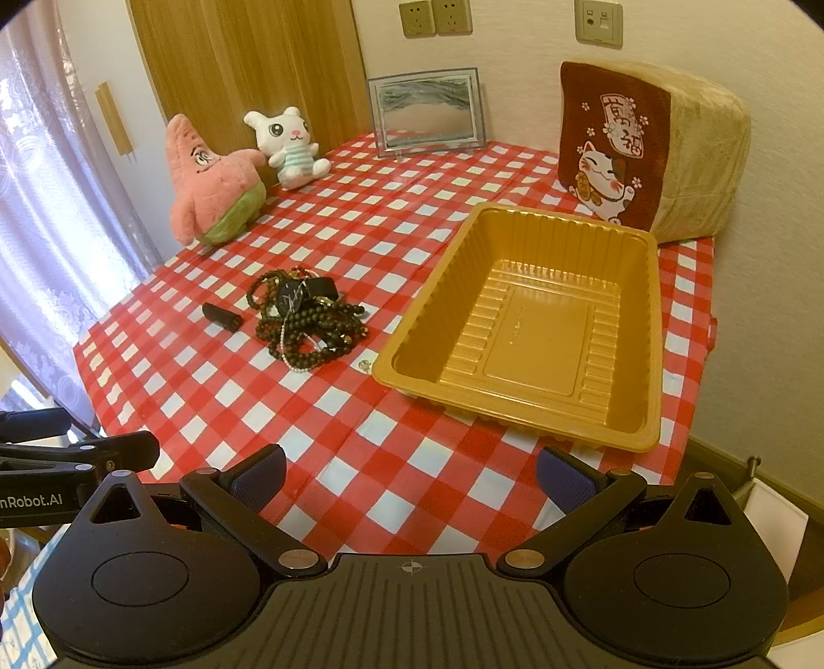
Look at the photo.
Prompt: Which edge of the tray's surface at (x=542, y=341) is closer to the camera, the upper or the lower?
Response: the lower edge

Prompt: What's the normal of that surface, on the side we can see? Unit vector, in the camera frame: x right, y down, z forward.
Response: (-0.15, -0.66, -0.73)

